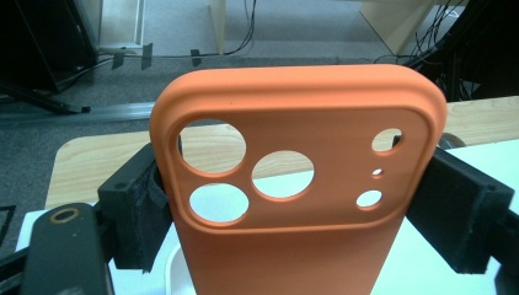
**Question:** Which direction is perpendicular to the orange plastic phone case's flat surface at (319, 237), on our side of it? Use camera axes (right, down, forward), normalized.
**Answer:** x=0.05, y=0.50, z=-0.87

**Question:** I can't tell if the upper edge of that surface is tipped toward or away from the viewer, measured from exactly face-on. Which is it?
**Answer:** toward

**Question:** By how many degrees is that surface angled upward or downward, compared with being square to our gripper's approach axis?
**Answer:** 12° down

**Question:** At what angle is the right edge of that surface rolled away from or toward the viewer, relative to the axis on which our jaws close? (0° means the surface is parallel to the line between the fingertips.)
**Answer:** 2° away

